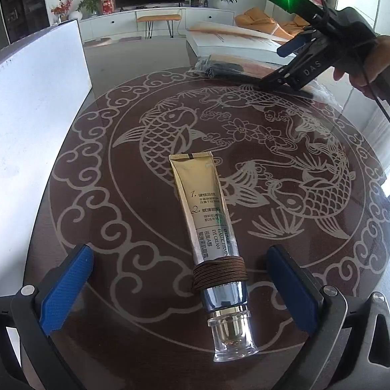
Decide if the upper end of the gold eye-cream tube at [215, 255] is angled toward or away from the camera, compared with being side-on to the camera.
away from the camera
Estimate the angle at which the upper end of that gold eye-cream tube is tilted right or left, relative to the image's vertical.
13° left
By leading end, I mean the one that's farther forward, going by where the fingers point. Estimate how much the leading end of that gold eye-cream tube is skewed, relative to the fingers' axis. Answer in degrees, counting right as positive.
-8
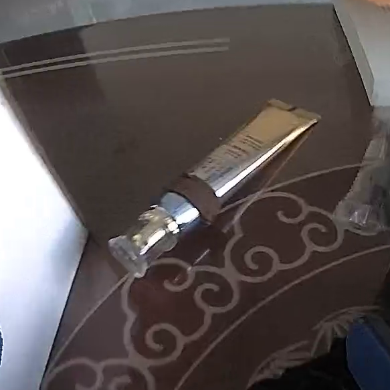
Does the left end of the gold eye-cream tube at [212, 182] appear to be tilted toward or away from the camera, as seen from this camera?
toward the camera
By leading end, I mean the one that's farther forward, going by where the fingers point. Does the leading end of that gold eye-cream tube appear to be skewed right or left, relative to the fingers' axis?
right
